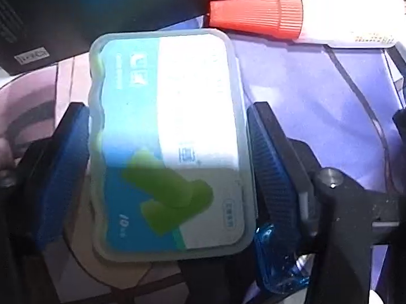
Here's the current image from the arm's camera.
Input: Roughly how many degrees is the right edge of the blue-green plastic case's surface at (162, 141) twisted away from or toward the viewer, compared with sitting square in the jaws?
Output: Away by 1 degree.
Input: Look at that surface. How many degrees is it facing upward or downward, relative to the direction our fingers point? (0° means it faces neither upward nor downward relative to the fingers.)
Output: Up by 43 degrees.
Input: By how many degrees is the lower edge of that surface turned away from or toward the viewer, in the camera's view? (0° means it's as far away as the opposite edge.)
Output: Toward by 7 degrees.
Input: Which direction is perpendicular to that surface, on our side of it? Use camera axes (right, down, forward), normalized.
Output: x=0.12, y=-0.10, z=-0.99
